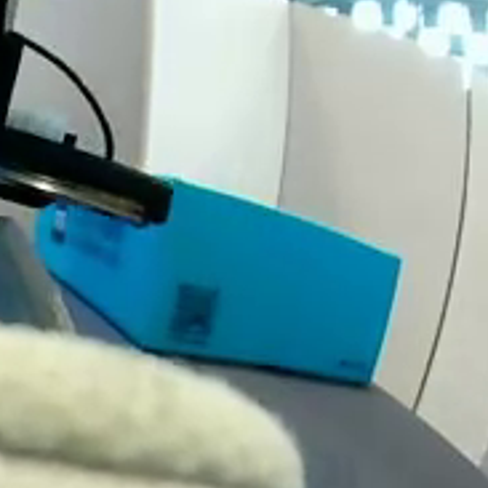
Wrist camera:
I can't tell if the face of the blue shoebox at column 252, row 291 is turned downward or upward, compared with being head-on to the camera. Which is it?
Downward.

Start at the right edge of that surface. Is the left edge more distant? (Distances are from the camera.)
No.

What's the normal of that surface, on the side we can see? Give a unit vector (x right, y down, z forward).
[0.57, 0.20, -0.80]

